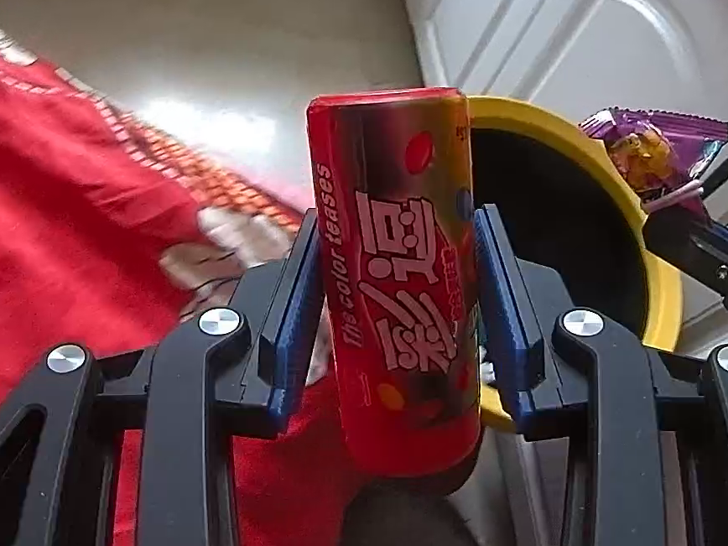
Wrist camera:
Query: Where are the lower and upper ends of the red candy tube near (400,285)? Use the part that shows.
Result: (418,476) and (382,91)
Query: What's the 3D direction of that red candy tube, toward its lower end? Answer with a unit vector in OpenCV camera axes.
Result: [0.10, 0.93, 0.35]
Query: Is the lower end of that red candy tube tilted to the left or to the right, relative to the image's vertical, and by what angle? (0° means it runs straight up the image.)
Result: 5 degrees to the right
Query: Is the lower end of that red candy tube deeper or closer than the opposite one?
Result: deeper
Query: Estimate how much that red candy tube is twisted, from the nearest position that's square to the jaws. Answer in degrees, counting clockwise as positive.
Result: -6
